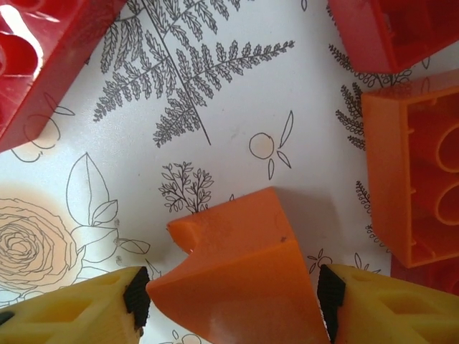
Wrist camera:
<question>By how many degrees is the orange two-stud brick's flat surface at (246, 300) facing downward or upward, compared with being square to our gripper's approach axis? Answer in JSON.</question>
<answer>{"direction": "up", "degrees": 2}</answer>
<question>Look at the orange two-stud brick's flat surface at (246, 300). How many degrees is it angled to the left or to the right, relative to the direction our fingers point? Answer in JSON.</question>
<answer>{"direction": "left", "degrees": 2}</answer>
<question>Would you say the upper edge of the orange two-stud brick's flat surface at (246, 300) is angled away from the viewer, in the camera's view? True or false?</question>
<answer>false</answer>
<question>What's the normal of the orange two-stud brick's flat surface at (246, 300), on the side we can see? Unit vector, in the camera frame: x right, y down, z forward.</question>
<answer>x=-0.03, y=0.39, z=-0.92</answer>
